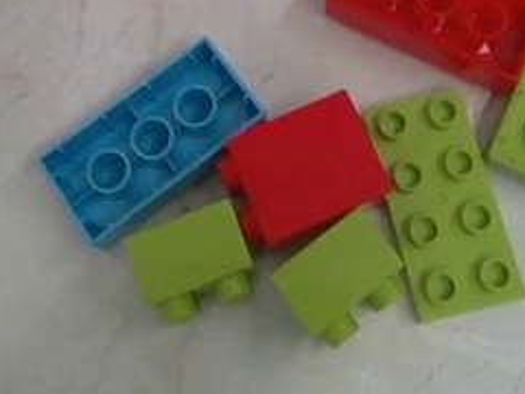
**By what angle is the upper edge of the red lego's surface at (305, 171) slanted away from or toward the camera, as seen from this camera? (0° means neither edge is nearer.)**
9 deg away

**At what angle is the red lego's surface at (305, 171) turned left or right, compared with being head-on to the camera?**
0 deg

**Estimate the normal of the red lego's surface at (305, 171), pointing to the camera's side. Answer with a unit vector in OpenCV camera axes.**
[-0.05, -0.14, -0.99]

